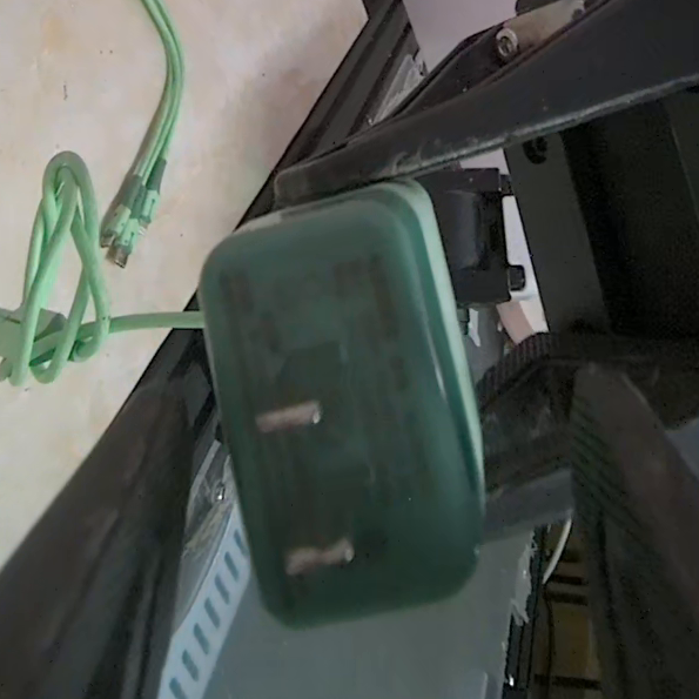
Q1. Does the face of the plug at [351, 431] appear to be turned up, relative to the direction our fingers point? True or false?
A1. true

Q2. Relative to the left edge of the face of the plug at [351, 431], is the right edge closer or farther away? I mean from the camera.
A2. closer

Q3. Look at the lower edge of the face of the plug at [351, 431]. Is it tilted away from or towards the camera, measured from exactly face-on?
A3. away from the camera

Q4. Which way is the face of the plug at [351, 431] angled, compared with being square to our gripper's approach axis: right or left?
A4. left

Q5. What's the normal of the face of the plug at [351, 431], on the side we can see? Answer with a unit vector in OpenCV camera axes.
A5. [-0.16, 0.28, -0.95]

